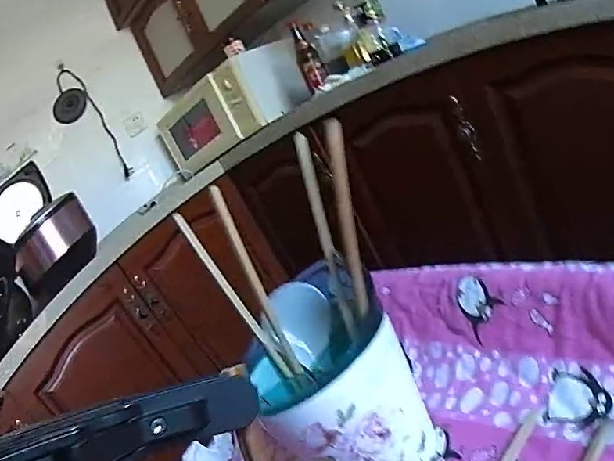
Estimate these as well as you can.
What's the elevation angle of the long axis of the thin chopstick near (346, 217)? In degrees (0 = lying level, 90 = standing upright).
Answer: 72 deg
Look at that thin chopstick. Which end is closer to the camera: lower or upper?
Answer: the upper end
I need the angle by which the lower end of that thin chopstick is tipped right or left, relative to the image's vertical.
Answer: 9 deg right
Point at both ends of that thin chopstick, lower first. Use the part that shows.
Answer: (365, 318) and (332, 117)
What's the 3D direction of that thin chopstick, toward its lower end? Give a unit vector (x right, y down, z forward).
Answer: x=0.22, y=0.96, z=0.17
